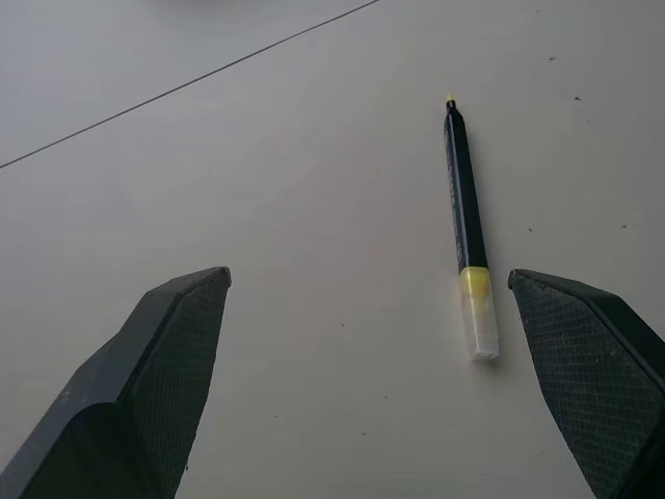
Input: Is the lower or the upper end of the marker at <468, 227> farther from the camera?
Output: The upper end
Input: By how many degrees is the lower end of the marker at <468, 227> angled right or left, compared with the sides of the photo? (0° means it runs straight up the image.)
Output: Right by 8°
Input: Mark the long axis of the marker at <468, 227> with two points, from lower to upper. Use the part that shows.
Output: <485, 359> and <449, 94>
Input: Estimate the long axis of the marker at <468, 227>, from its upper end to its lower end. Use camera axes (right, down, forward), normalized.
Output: [-0.03, 0.89, -0.45]
